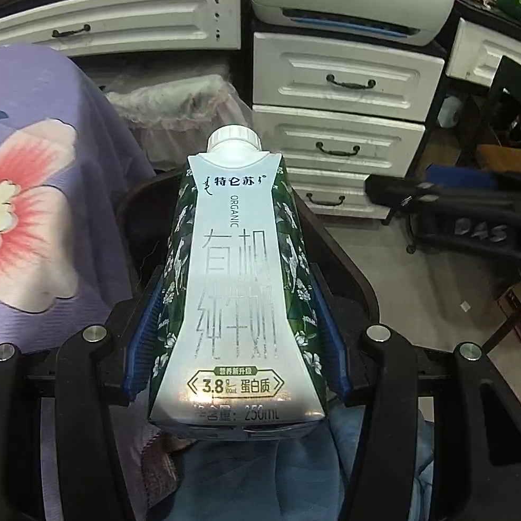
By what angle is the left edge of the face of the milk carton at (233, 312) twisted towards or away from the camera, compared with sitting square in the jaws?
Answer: 3 degrees away.
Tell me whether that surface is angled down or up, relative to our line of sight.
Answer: Up.
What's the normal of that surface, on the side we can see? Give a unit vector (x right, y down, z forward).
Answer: x=0.01, y=-0.57, z=-0.82
